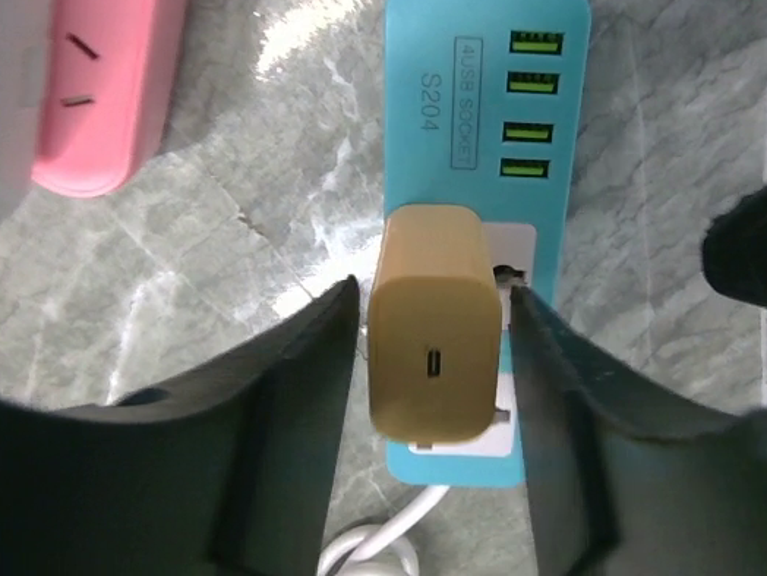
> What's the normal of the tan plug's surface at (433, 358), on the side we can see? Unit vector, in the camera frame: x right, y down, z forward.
[-0.06, 0.47, -0.88]
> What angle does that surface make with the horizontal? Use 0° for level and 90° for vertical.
4 deg
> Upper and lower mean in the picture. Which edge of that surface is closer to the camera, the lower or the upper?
upper
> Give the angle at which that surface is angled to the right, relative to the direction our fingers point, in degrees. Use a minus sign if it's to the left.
4
